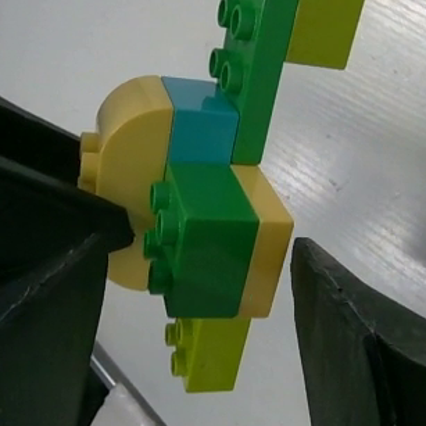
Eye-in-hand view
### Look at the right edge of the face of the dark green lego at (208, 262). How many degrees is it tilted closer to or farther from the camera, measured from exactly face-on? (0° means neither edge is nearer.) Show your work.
Normal (right, down, forward): x=0.19, y=0.53, z=-0.83
Result: Farther by 13°.

